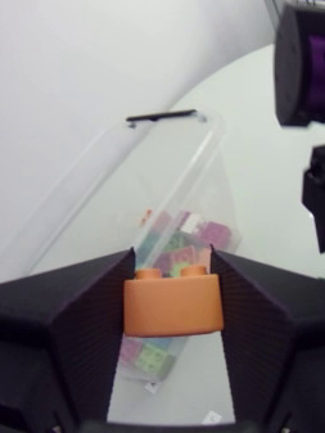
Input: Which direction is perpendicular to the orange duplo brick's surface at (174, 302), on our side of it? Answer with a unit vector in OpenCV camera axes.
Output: x=-0.04, y=-0.28, z=-0.96
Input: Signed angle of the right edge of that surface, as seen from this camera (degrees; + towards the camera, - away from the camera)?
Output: 0
